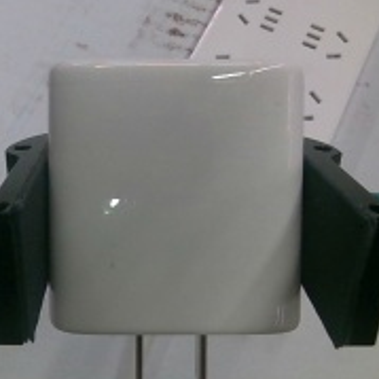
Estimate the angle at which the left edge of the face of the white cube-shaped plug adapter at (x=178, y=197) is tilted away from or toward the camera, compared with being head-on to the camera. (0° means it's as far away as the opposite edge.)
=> 5 deg toward
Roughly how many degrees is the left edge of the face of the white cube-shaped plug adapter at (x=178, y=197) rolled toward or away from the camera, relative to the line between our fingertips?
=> 1 deg away
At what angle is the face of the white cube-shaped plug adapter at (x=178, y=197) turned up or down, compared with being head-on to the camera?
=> 6 deg down
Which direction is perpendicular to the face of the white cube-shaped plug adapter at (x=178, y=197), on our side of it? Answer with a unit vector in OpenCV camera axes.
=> x=0.12, y=0.09, z=-0.99
